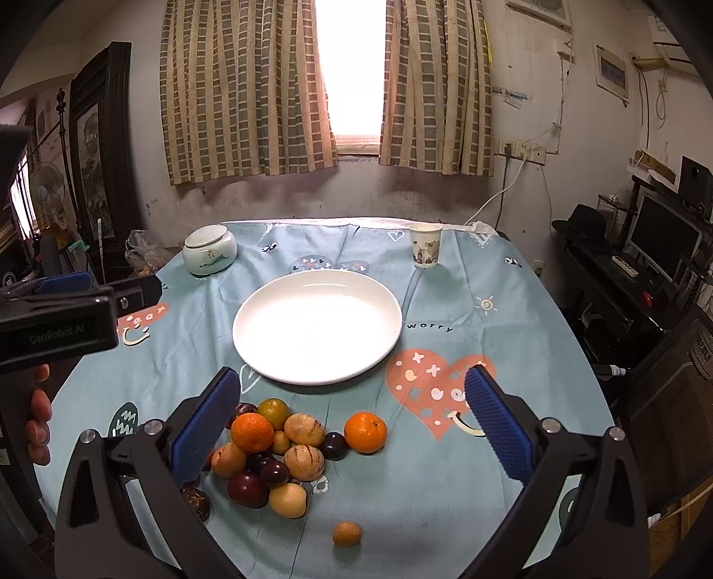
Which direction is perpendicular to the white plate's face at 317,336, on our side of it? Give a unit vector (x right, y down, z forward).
x=-0.02, y=-0.81, z=-0.58
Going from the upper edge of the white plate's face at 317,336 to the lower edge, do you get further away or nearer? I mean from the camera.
Nearer
